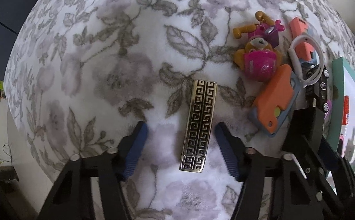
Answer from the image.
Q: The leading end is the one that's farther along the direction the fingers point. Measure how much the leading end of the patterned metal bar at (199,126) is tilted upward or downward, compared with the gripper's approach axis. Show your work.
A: Ends: upper (204,80); lower (191,172)
Axis, lower to upper (right, down, forward): (0.14, -0.99, -0.02)
Fingers: (0.01, -0.42, 0.91)
Result: Up by 66 degrees
